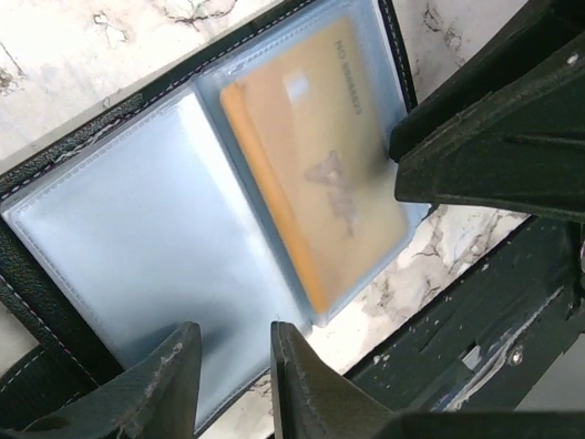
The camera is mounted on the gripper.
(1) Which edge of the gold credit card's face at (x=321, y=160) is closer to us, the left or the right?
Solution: the left edge
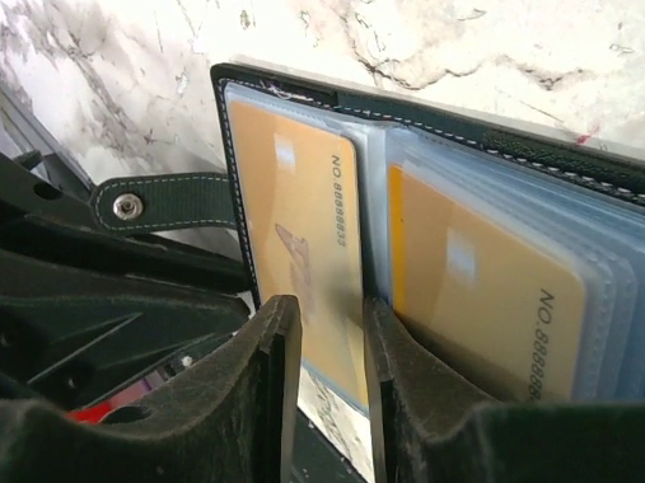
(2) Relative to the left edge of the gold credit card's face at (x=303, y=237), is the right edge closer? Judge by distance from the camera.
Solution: yes
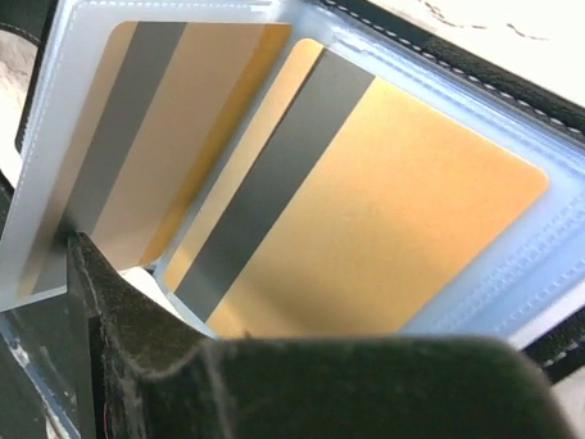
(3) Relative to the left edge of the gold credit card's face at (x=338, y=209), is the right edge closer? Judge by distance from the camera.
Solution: yes
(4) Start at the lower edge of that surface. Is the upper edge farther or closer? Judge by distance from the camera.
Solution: closer
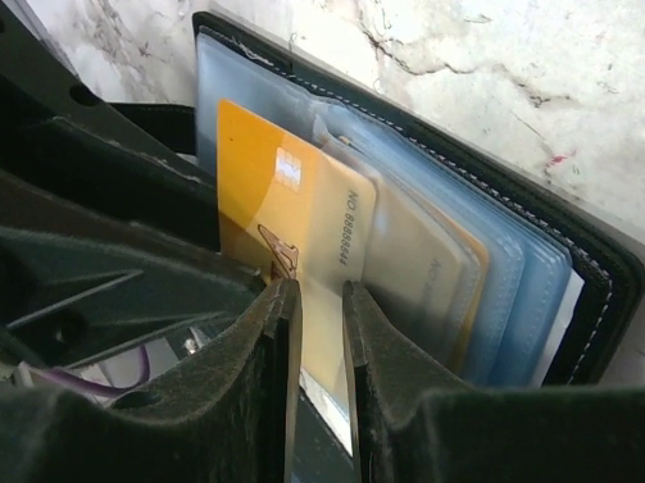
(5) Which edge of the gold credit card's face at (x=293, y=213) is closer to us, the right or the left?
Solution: the right edge
